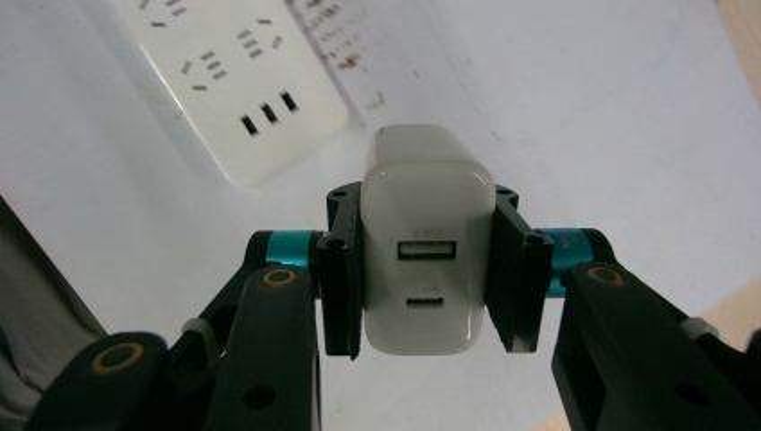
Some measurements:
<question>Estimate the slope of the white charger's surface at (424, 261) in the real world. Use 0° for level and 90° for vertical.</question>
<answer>14°</answer>
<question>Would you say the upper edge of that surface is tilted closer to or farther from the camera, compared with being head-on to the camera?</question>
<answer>Closer</answer>
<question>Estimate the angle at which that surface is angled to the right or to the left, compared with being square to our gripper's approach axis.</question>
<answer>Right by 1°</answer>
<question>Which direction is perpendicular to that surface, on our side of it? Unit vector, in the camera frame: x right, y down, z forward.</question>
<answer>x=0.02, y=0.30, z=-0.95</answer>
